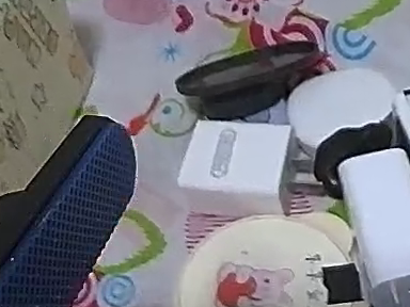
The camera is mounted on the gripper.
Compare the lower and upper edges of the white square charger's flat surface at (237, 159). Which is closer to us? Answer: lower
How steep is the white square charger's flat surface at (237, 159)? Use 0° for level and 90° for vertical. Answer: 1 degree
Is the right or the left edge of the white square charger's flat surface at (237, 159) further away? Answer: left
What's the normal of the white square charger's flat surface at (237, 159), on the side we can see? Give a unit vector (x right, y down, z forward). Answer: [-0.24, -0.60, -0.76]
